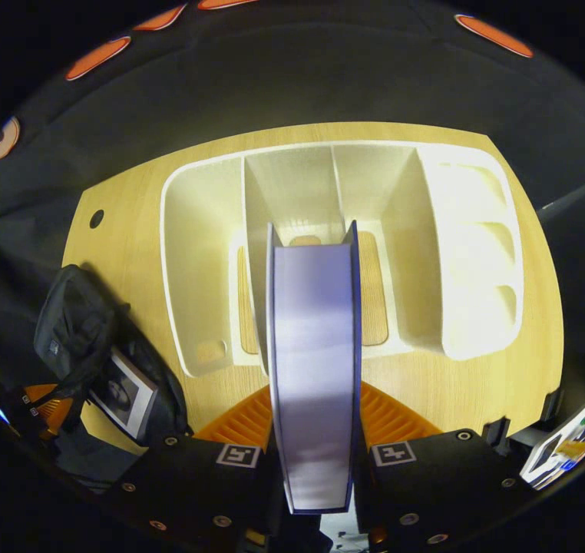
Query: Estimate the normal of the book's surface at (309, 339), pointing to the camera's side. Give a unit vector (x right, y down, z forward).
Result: (-0.04, -0.16, -0.99)
